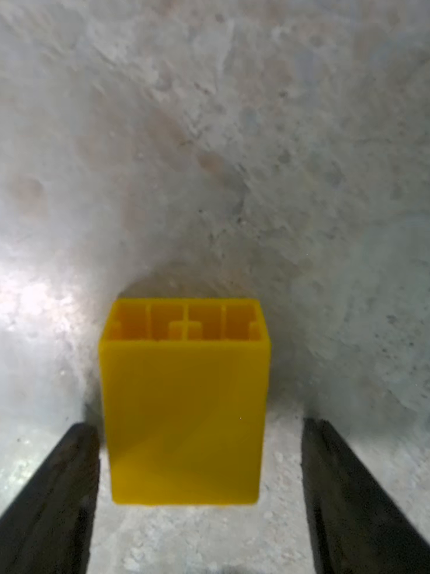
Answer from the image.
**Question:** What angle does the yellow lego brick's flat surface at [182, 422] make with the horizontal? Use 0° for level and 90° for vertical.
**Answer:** 3°.

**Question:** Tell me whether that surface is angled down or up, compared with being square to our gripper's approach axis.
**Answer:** Up.

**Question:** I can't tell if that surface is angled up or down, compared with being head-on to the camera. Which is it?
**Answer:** Down.

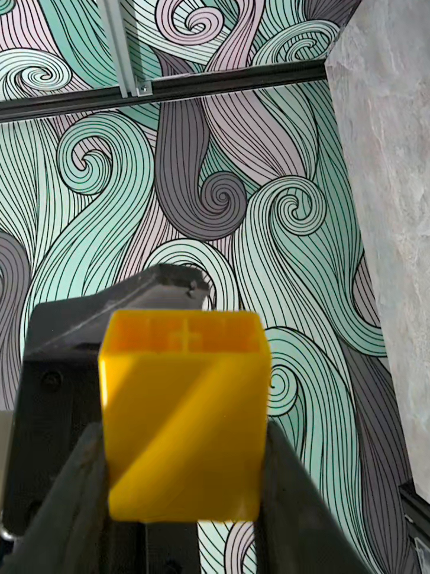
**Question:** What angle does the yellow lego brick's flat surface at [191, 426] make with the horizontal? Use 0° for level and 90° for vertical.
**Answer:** 82°.

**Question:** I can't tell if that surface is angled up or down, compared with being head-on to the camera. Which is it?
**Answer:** Down.

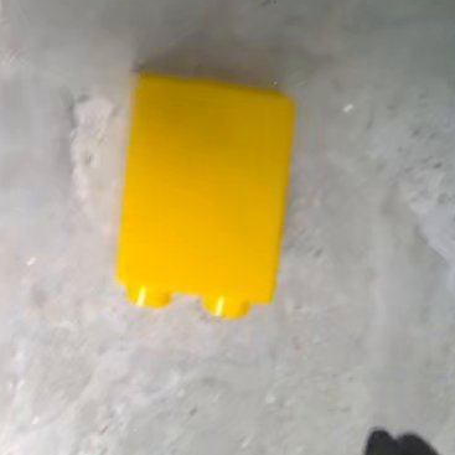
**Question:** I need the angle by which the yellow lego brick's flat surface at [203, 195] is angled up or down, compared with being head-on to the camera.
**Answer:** 14° down.

